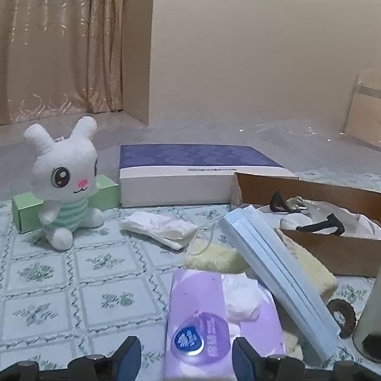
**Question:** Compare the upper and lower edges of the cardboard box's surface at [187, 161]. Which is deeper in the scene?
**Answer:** The upper edge.

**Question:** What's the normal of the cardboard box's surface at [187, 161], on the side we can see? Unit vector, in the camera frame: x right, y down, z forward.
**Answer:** x=0.05, y=-0.93, z=-0.36

